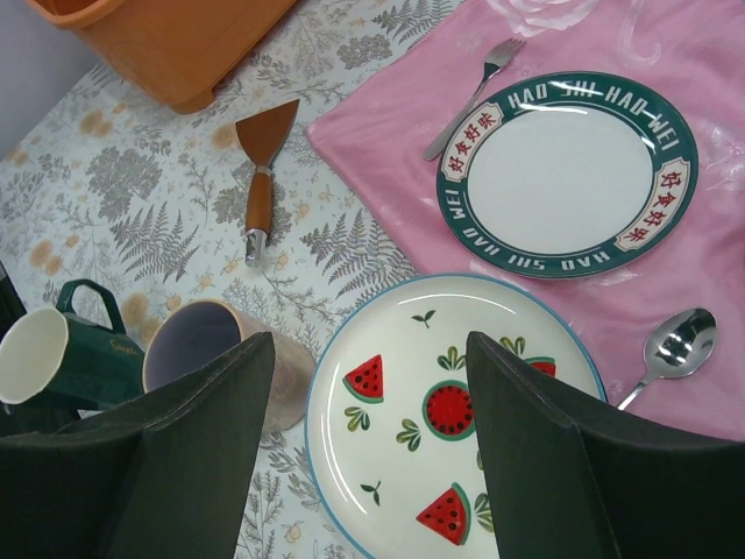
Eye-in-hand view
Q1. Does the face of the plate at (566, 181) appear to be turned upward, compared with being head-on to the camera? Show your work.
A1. Normal (right, down, forward): x=-0.34, y=-0.36, z=-0.87
Result: Yes.

